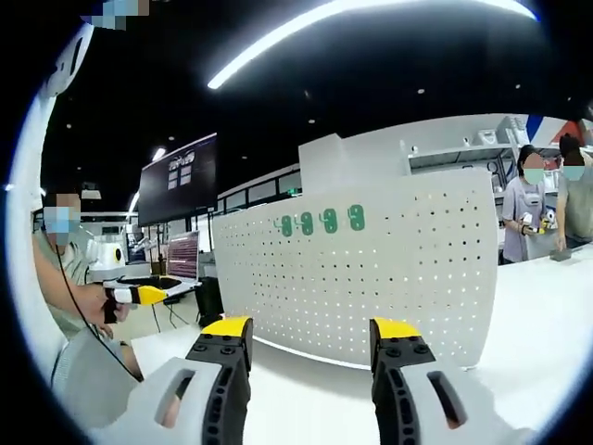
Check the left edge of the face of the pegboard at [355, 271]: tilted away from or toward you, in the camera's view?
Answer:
Away.
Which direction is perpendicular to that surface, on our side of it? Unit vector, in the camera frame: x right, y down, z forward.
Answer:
x=-0.58, y=0.01, z=-0.81
